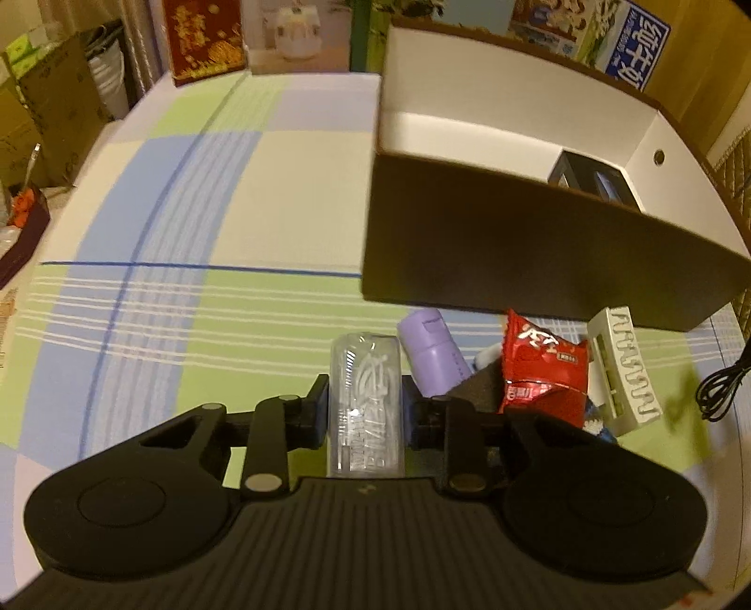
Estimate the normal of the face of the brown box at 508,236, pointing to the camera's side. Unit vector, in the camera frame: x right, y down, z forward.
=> (-0.08, 0.87, -0.48)
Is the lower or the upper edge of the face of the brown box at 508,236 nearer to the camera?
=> upper
